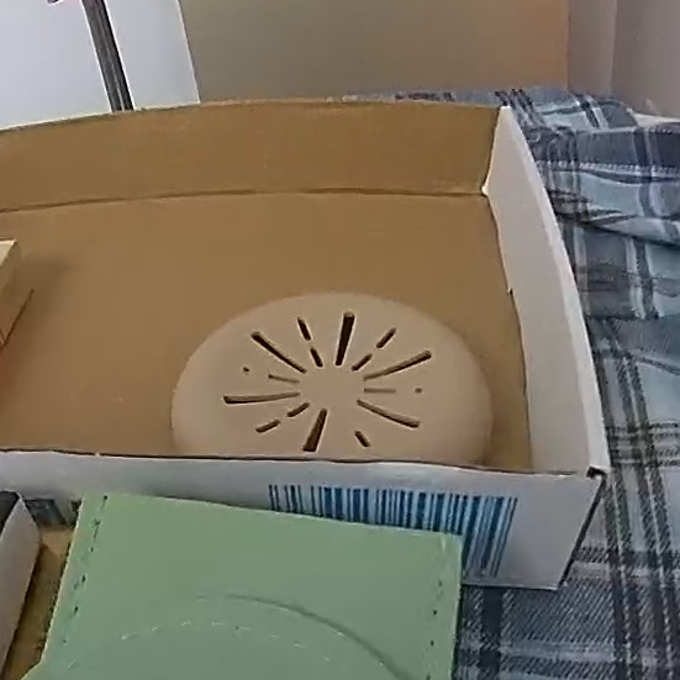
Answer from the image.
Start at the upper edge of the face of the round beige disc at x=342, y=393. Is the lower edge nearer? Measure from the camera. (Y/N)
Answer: Y
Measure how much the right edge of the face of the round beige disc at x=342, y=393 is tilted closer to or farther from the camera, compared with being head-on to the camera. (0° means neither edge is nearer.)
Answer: 1 deg closer
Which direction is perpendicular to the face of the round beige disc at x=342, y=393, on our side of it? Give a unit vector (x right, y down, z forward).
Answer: x=-0.02, y=-0.78, z=-0.62
